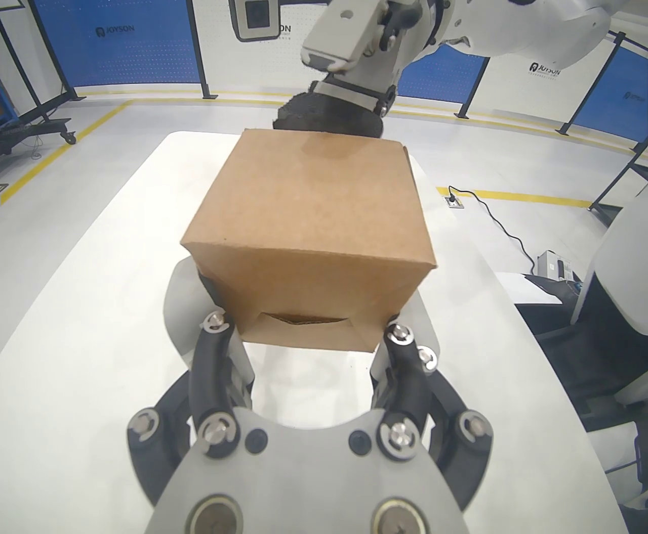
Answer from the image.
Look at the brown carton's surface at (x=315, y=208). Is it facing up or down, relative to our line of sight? up
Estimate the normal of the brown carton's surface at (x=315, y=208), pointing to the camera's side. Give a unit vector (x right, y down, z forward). [0.06, -0.63, -0.78]
